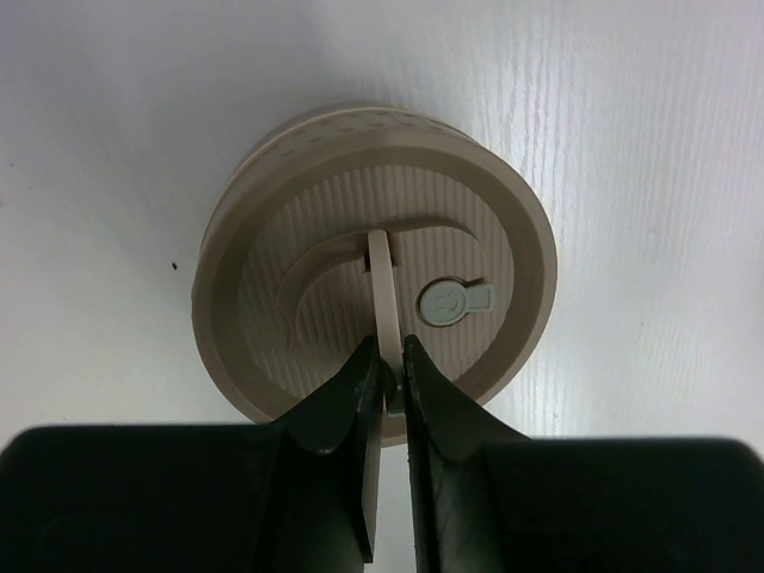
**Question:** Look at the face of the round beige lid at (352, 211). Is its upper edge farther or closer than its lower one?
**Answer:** Closer.

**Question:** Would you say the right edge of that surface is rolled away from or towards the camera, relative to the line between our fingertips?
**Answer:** Away from the camera.

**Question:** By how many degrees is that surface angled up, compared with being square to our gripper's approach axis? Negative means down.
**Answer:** 23

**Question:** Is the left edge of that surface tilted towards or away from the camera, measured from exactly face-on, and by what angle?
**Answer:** Towards the camera by 6°.

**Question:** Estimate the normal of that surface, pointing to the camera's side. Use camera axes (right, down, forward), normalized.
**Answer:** [0.16, 0.44, -0.89]

